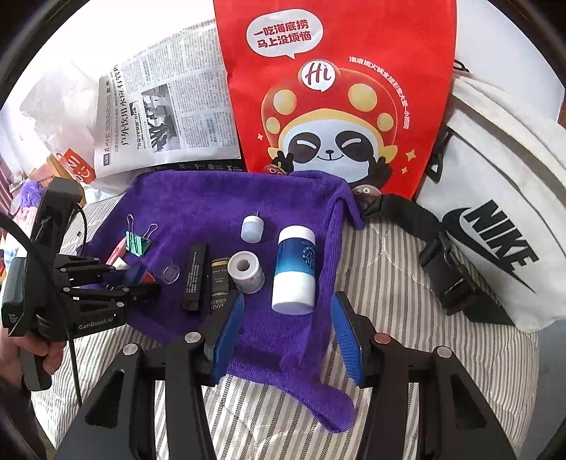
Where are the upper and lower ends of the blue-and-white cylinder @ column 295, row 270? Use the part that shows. column 298, row 225 and column 291, row 315
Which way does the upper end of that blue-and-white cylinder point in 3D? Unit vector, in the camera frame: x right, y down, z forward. [0.10, -0.78, 0.62]
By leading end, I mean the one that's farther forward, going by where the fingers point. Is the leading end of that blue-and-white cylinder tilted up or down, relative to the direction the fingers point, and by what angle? Up by 39°
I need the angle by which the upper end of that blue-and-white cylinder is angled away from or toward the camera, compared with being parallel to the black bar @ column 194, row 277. Away by 1°
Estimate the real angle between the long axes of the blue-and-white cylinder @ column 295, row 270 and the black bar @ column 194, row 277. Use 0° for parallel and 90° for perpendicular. 11°
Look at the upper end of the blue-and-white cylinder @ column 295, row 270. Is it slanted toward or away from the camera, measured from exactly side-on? Away
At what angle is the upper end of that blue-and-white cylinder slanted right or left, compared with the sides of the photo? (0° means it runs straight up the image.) Right by 4°
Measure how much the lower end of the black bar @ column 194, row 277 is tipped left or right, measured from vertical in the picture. Left by 6°
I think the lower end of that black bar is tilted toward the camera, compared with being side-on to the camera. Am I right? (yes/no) Yes
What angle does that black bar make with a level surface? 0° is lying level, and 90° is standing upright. 0°
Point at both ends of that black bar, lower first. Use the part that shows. column 191, row 312 and column 198, row 243
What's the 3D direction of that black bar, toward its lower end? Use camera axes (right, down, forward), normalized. [0.09, 0.78, -0.62]
